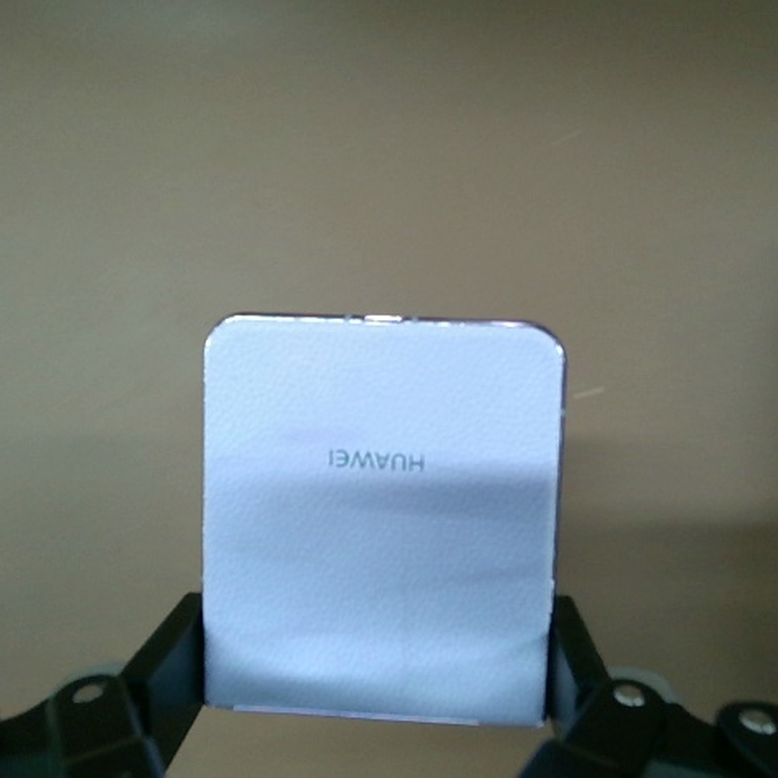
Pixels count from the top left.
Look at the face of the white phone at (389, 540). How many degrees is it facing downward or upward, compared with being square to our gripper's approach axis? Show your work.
Normal (right, down, forward): [-0.09, 0.05, -0.99]
Fingers: [0.05, -0.12, 0.99]
Result: up by 4°
